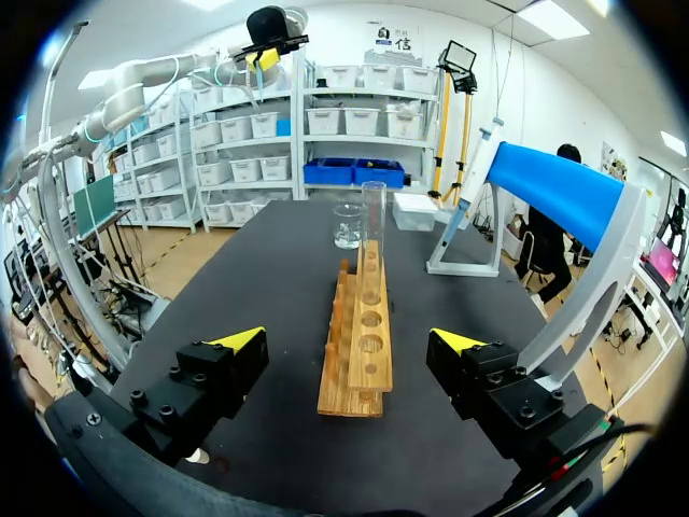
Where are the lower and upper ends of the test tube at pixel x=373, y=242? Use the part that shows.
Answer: x=370, y=304 and x=375, y=181
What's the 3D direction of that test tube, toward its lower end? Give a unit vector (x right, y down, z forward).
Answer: [0.02, 0.87, 0.49]
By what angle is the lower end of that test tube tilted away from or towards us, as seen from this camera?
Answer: Away from us by 28°.
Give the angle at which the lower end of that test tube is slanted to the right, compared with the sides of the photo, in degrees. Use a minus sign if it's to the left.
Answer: -2
